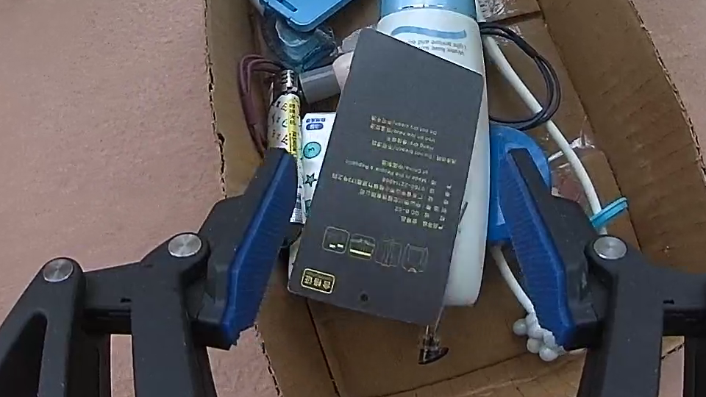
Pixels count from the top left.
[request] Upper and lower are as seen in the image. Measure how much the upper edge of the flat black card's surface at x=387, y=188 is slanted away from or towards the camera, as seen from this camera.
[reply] 8 deg away from the camera
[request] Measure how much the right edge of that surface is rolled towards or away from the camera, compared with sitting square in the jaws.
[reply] 1 deg towards the camera
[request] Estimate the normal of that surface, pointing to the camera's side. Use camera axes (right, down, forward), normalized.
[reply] x=-0.10, y=-0.12, z=-0.99
